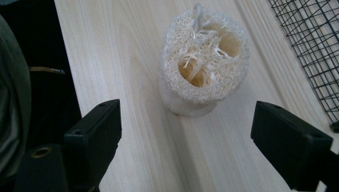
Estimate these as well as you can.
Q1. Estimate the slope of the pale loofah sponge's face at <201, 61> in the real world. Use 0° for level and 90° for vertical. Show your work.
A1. Normal (right, down, forward): x=0.12, y=-0.04, z=-0.99
Up: x=0.00, y=-0.19, z=-0.98
Result: 11°

